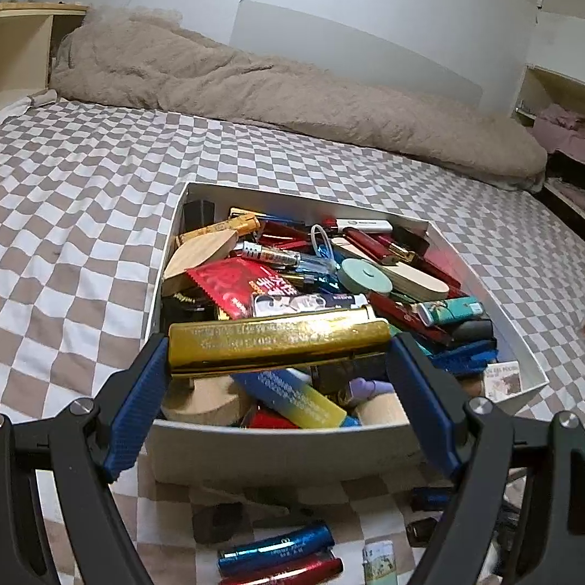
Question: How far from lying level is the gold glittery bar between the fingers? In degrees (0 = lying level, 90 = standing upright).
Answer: 16°

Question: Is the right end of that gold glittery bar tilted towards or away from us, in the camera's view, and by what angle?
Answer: 1° away from us

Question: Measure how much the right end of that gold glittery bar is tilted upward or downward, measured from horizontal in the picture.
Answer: 6° upward

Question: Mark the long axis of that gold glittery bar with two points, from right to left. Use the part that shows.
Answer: (389, 327) and (167, 352)

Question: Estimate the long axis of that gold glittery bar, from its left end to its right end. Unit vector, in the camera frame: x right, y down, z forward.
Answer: (0.99, -0.11, 0.08)

